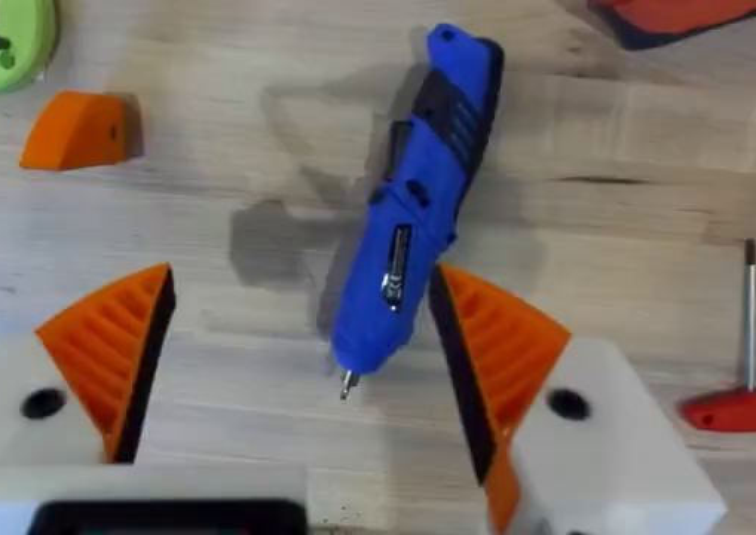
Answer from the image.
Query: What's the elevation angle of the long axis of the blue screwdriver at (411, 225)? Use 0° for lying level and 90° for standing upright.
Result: 3 deg
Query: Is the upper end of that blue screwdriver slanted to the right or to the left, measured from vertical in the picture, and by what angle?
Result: right by 22 deg
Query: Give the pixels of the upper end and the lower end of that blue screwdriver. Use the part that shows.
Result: (488, 36) and (340, 398)
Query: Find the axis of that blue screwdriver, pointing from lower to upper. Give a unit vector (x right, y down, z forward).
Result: [0.36, -0.92, -0.15]
